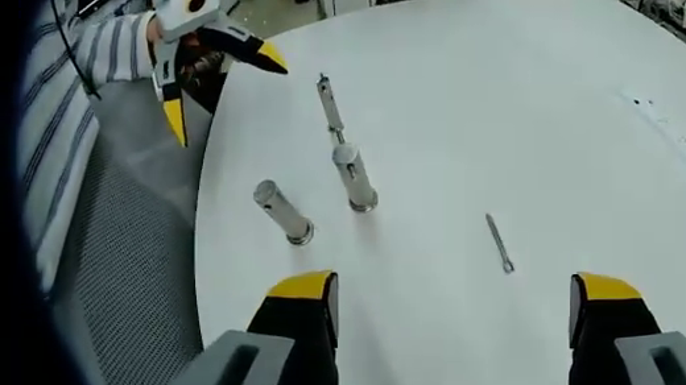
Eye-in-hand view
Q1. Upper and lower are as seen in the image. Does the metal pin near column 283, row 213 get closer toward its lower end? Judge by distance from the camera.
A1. no

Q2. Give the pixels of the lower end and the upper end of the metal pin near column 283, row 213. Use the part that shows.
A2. column 309, row 240 and column 258, row 185

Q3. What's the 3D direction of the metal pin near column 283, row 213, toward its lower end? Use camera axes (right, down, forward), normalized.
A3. [0.30, 0.53, 0.80]

